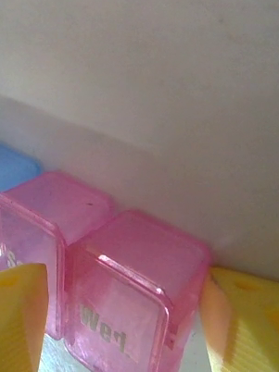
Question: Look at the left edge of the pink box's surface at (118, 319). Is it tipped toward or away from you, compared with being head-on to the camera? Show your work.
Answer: Normal (right, down, forward): [-0.53, 0.38, -0.75]
Result: away

